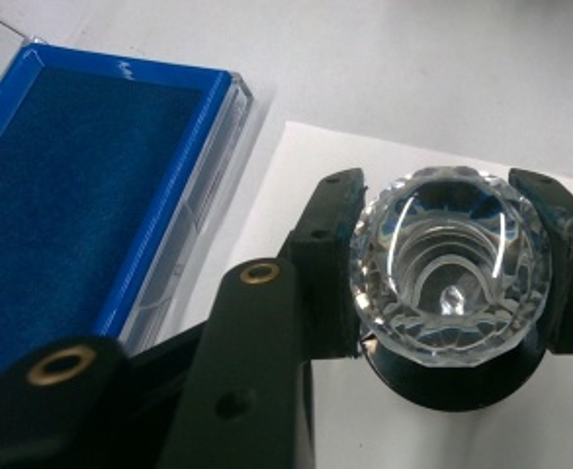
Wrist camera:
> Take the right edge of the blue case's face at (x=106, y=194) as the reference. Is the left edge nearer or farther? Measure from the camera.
farther
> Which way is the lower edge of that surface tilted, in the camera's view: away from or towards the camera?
towards
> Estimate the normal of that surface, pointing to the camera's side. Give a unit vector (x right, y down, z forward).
(-0.34, -0.34, -0.88)
